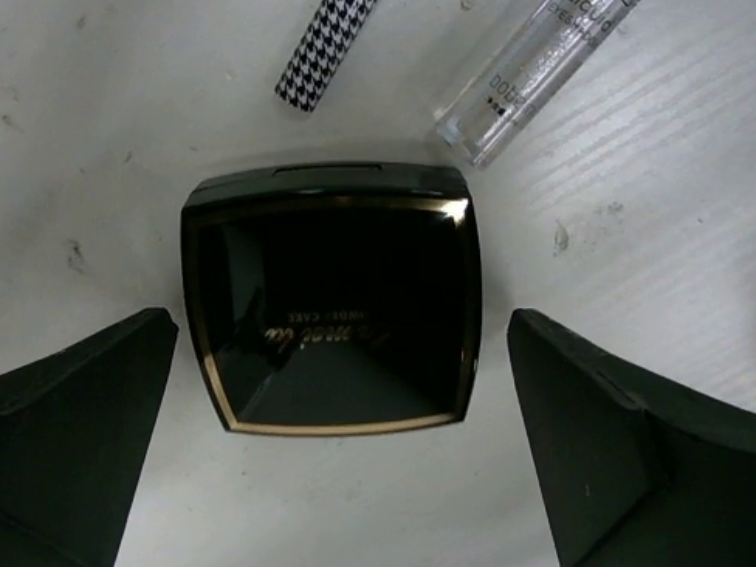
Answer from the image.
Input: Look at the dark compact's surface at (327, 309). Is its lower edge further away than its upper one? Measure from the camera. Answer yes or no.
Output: yes
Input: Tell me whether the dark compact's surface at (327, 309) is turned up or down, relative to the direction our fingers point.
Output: up
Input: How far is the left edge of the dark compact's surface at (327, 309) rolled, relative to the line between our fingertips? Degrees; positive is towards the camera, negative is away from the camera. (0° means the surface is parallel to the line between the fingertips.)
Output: 1
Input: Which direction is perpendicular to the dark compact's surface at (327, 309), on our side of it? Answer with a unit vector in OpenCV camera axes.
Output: (0.02, 0.47, -0.88)
